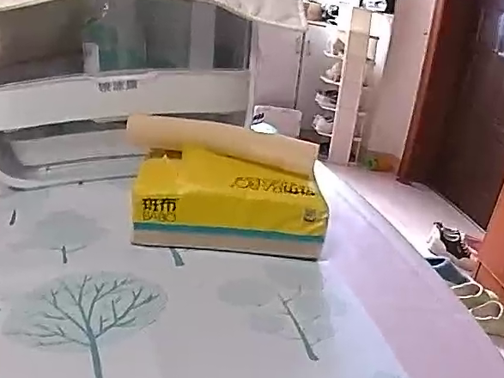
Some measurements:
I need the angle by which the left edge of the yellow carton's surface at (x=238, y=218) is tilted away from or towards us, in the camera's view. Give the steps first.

Normal (right, down, forward): (0.03, 0.32, -0.95)
Result: 1 degree towards

